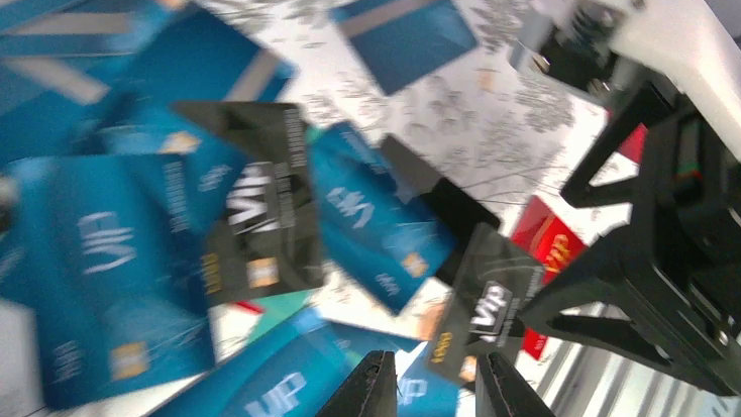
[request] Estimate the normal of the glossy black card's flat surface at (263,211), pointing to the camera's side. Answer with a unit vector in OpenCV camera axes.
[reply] (0.39, -0.20, -0.90)
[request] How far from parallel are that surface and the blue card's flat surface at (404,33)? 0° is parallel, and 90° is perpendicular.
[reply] 1 degree
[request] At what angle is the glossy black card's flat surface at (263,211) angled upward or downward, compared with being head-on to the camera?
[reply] Upward by 12 degrees
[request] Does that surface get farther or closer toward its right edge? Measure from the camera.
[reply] Farther
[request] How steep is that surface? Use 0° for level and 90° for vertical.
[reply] 1 degree
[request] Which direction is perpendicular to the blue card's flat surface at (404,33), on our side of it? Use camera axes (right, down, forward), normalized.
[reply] (0.38, -0.22, -0.90)
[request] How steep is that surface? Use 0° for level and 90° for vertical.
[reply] 1 degree
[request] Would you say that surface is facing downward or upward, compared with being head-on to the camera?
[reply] Upward
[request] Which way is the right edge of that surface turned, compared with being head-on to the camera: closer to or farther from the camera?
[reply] Farther from the camera
